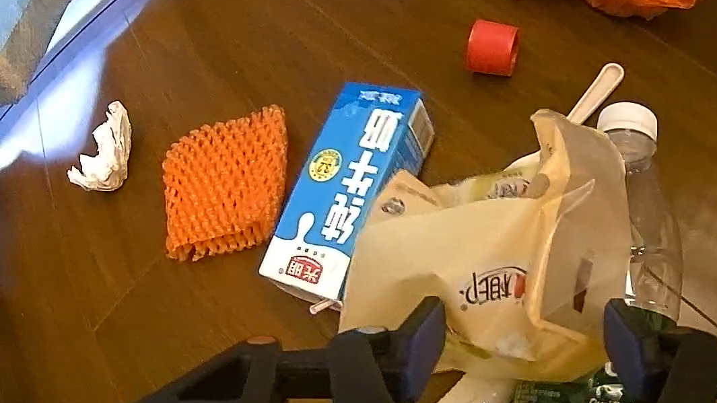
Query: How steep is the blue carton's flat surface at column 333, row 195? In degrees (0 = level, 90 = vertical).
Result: 2 degrees
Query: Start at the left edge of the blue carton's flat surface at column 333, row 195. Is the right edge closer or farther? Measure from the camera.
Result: closer
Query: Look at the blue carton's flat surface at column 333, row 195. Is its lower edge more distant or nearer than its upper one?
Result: nearer
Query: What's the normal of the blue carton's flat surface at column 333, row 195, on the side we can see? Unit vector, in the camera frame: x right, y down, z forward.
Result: (-0.33, -0.45, -0.83)
